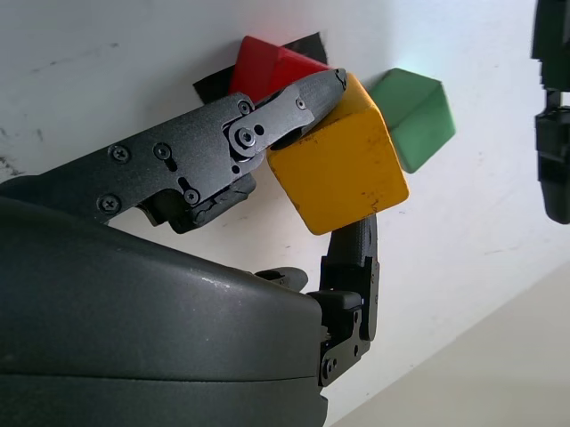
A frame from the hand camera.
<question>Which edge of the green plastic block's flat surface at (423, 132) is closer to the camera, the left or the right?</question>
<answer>left</answer>
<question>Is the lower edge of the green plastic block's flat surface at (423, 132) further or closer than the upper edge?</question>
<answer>further</answer>
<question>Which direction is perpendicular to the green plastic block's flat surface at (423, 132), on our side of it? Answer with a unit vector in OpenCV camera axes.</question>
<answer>[0.38, 0.47, -0.80]</answer>
